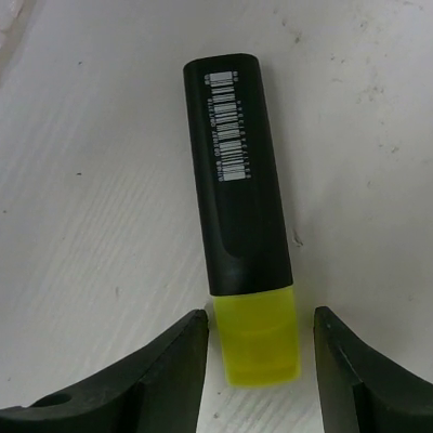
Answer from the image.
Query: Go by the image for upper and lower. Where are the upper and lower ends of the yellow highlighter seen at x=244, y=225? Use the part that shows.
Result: x=221, y=55 and x=267, y=384
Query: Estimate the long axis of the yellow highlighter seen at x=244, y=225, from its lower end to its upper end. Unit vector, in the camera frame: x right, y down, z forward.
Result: x=-0.13, y=-0.99, z=0.10
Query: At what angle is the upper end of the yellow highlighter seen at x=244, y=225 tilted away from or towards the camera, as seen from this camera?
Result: away from the camera by 5 degrees
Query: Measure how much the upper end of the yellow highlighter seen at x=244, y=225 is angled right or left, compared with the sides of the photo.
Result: left by 8 degrees
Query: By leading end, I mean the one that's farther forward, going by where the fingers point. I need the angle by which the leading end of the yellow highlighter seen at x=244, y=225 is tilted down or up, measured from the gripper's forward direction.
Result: up by 42 degrees
